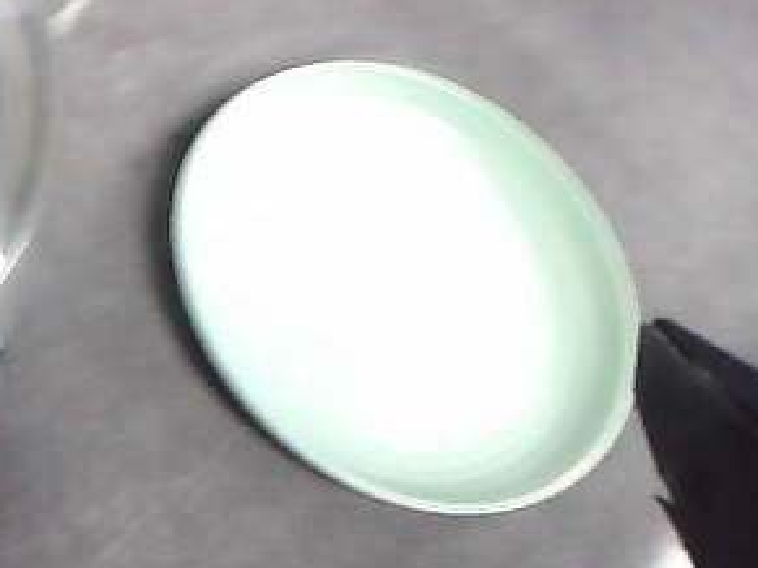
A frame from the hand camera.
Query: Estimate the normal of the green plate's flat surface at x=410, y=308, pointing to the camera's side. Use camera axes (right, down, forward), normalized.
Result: [0.37, -0.45, -0.81]
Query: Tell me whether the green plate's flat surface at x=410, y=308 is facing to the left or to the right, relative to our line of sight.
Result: right
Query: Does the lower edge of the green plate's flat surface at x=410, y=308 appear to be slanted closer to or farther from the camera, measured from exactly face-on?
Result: closer
